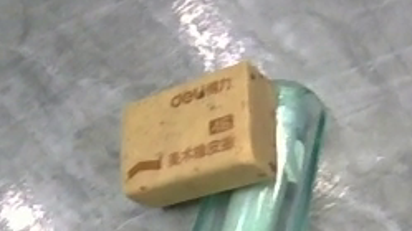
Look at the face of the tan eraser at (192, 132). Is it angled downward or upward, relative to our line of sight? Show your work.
Normal (right, down, forward): [-0.54, -0.34, -0.77]
Result: Up.
